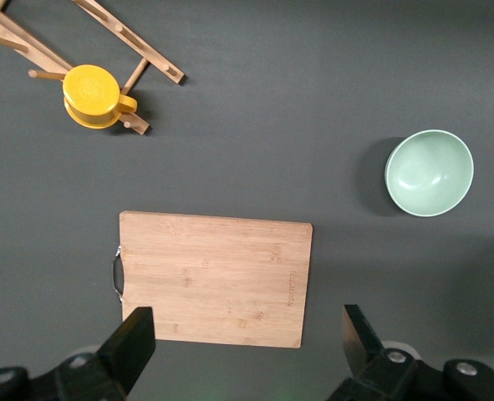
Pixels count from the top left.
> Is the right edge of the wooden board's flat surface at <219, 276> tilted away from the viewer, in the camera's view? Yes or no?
No.
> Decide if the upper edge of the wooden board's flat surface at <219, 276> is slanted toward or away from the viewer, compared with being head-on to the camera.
Toward the viewer.
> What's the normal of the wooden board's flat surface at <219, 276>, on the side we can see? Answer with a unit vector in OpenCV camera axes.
(-0.07, 0.20, -0.98)
